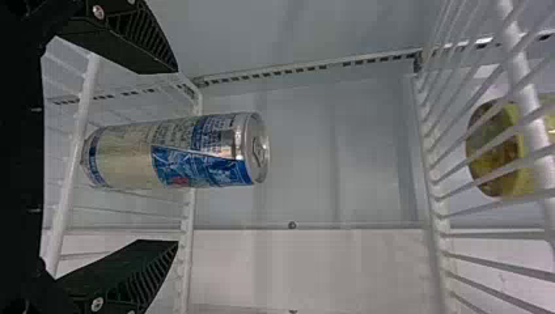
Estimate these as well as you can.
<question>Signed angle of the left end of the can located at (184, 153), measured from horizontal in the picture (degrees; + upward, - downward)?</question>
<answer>-3</answer>
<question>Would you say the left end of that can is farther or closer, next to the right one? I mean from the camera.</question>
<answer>farther</answer>
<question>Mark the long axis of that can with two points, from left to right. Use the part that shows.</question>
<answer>(81, 158) and (269, 148)</answer>
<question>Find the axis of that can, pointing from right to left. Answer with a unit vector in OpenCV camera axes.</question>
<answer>(-0.97, 0.04, 0.24)</answer>
